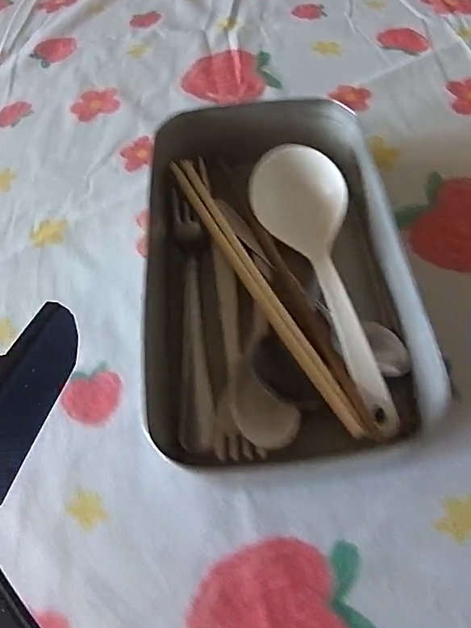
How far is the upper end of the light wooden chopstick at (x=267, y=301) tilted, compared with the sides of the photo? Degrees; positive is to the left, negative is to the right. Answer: 34
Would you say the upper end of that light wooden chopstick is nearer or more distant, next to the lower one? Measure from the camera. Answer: more distant
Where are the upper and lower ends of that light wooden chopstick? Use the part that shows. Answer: (x=176, y=161) and (x=364, y=437)
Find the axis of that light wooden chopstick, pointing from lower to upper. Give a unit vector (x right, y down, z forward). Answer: [-0.48, -0.77, 0.42]
